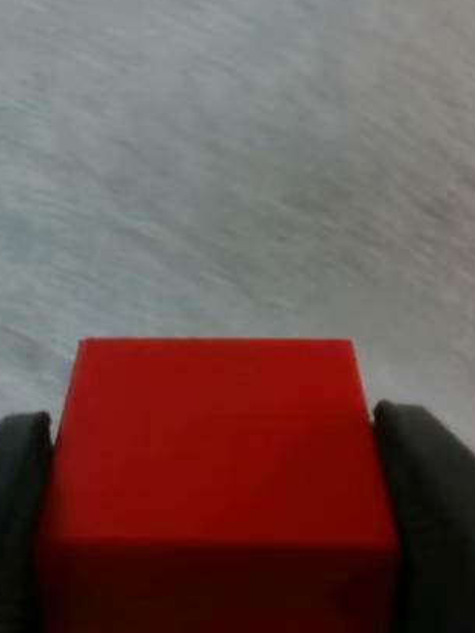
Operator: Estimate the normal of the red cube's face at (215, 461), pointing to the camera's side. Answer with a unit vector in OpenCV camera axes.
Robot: [0.02, -0.84, -0.54]
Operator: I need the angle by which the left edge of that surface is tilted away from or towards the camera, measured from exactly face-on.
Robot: 1° towards
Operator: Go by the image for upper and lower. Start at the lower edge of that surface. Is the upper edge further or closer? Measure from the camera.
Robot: further
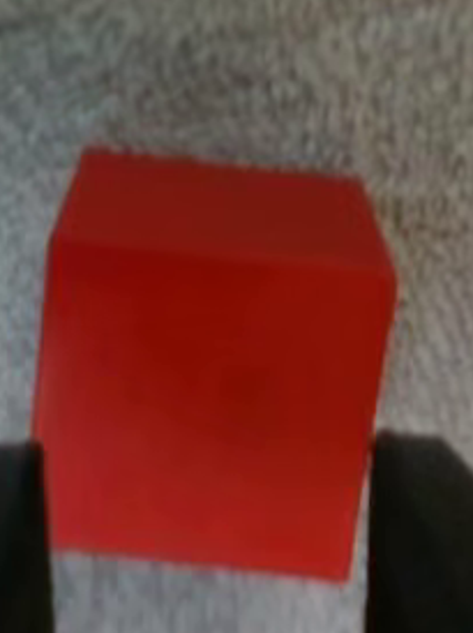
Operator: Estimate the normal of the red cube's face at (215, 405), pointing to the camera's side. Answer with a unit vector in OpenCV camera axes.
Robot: [0.03, 0.33, -0.94]
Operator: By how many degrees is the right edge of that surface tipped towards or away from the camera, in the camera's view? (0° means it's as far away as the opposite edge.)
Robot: 1° away
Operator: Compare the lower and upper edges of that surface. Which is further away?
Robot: lower
